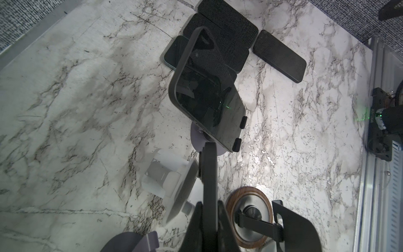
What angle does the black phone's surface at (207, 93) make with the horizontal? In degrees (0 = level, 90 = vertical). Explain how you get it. Normal (right, down, forward): (0.79, 0.16, -0.59)
Up: (0.20, -0.24, -0.95)
Result: 47°
